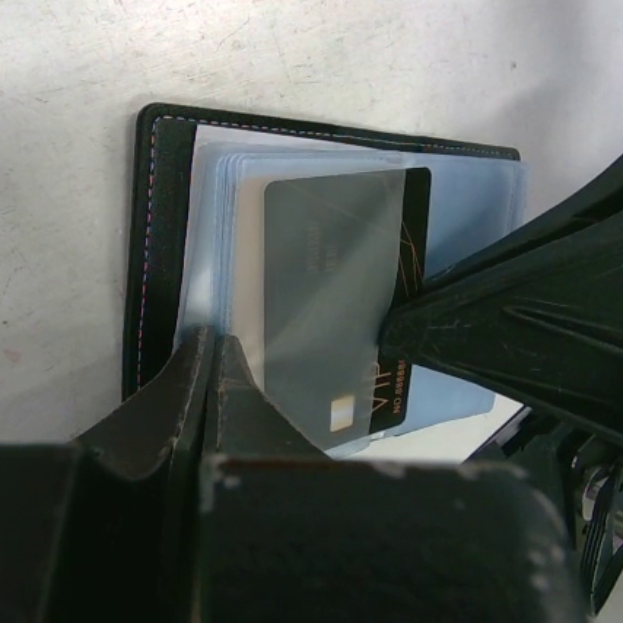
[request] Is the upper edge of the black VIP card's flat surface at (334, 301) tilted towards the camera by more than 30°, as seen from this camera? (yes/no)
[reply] No
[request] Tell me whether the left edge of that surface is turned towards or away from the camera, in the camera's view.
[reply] Towards
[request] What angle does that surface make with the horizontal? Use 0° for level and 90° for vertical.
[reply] 4°
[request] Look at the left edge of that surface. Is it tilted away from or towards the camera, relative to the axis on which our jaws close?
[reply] Towards
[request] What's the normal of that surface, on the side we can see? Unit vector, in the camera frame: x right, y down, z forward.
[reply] x=0.59, y=0.24, z=-0.77
